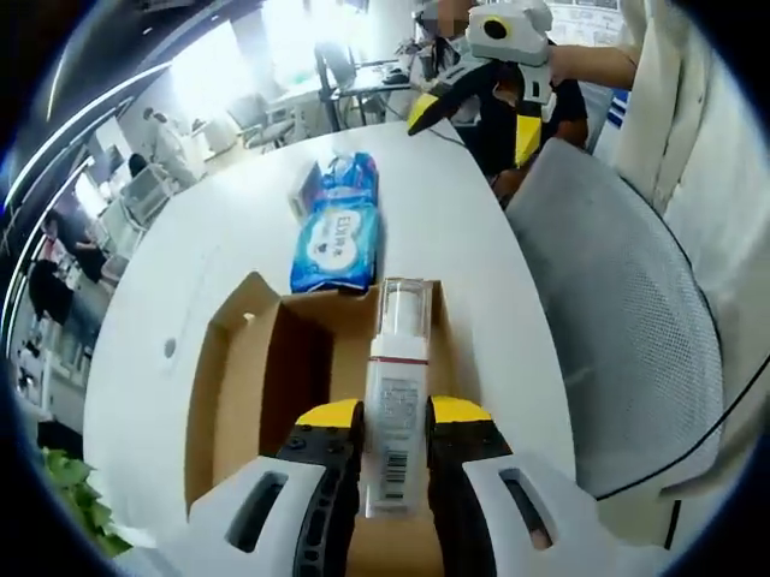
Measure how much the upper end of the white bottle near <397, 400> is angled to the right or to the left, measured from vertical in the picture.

4 degrees to the right

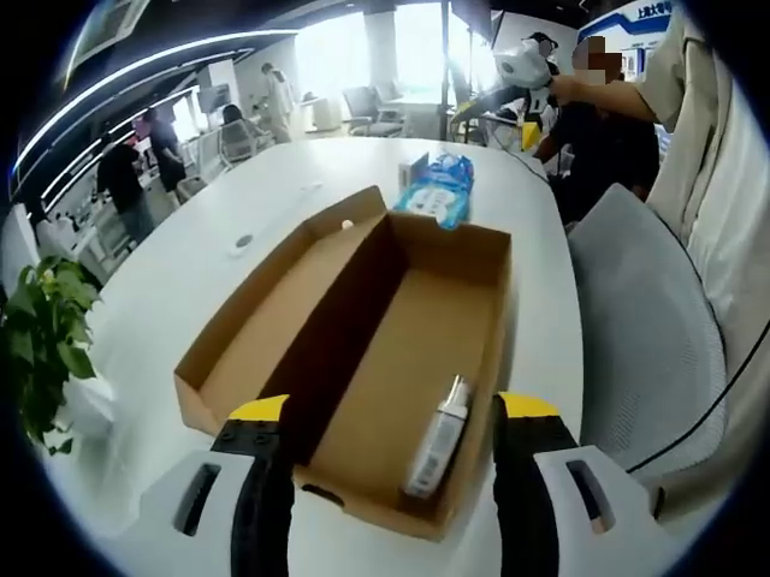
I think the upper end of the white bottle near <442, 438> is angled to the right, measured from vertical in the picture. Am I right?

yes

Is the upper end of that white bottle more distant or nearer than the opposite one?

more distant

